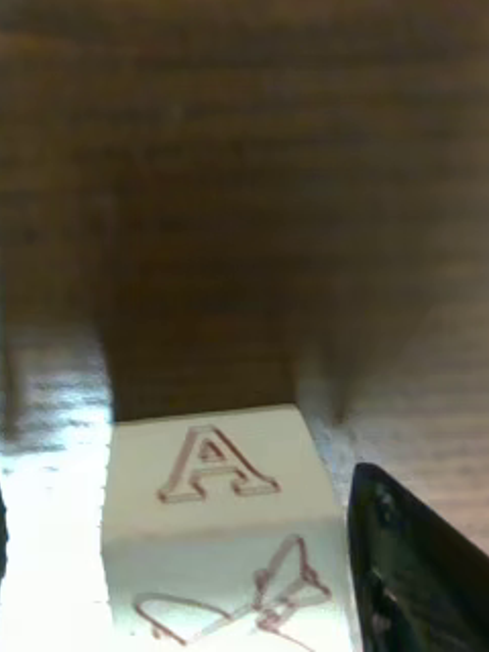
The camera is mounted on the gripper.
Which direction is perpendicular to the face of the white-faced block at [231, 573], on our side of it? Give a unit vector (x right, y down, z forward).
[0.13, 0.19, -0.97]
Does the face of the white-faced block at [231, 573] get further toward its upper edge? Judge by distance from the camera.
no
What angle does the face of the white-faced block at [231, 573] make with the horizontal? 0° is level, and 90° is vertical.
8 deg
